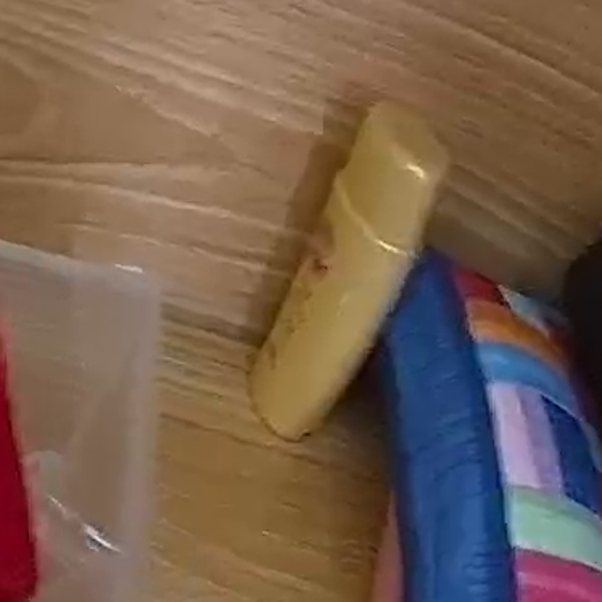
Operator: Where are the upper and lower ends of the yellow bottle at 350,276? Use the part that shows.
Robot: 416,113 and 272,433
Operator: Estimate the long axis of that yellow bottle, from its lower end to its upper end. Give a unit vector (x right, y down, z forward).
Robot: [0.38, -0.77, -0.50]
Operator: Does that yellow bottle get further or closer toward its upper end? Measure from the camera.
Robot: Closer.
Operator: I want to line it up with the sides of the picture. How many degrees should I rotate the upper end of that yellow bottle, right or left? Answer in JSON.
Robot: {"turn": "left", "degrees": 24}
